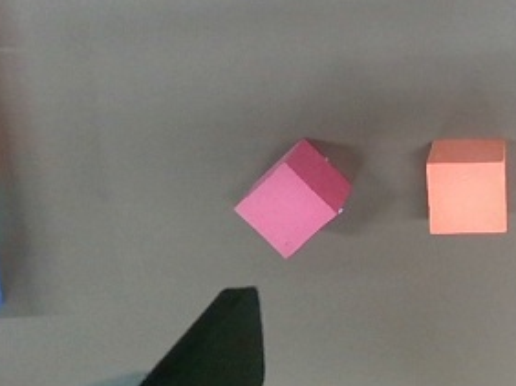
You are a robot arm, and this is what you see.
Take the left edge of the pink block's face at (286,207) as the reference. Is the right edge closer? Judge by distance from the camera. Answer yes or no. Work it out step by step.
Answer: Normal (right, down, forward): [-0.33, 0.37, -0.87]
Result: Yes
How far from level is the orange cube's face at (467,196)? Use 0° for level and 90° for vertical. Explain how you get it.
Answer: Normal (right, down, forward): [-0.33, 0.37, -0.87]
Up: [-0.32, 0.39, -0.87]
Result: 1 degree
